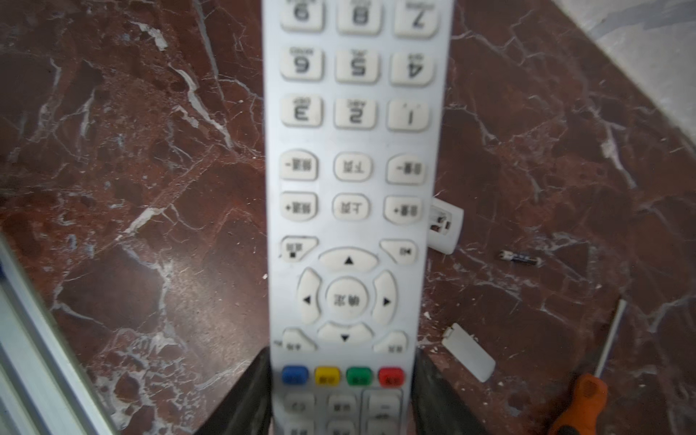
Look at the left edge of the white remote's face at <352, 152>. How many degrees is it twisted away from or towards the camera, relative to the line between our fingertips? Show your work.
Normal (right, down, forward): [0.05, 0.19, -0.98]
Line between the fingertips: [1.00, 0.00, 0.05]
Result: 0°
